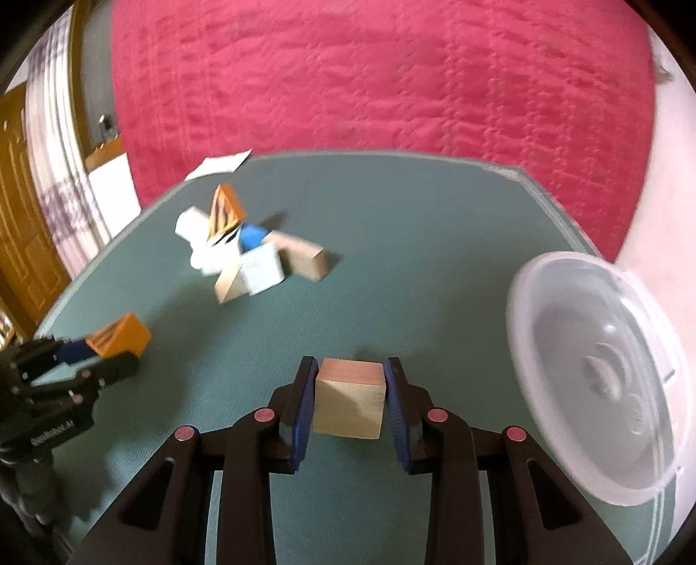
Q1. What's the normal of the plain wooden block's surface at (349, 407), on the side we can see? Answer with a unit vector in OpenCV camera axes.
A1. (-0.10, 0.15, -0.98)

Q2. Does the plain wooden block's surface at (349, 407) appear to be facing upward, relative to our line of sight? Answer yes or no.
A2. No

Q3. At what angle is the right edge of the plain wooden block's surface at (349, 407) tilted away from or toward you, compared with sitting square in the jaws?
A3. 6° toward

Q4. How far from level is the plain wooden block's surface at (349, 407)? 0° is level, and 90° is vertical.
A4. 56°

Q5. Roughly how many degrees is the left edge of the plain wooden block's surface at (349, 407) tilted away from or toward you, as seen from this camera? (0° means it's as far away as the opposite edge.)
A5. 7° away

